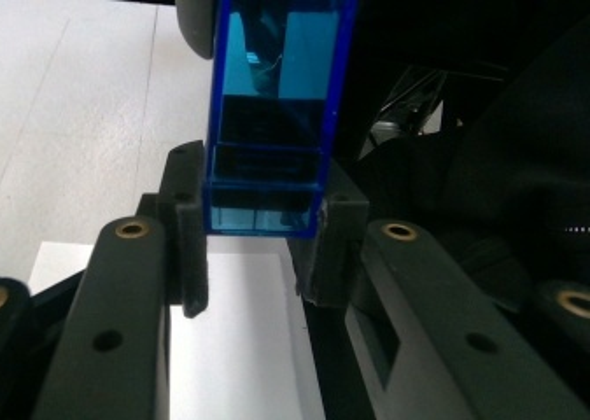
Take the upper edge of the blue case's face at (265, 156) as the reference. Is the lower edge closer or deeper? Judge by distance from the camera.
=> Deeper.
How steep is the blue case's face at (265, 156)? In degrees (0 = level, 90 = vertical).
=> 58°.
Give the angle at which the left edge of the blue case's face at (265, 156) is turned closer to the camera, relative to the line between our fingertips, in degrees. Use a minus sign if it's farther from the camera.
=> -4
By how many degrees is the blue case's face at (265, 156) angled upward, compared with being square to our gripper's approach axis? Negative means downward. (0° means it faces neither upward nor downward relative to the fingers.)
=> 0
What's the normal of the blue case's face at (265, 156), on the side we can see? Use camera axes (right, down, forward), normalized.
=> [0.12, 0.30, -0.95]
